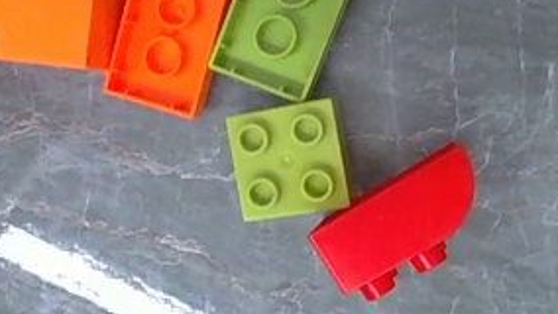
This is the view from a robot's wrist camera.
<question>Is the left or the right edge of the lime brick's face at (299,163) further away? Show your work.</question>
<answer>Normal (right, down, forward): (-0.20, 0.04, -0.98)
Result: Left.</answer>
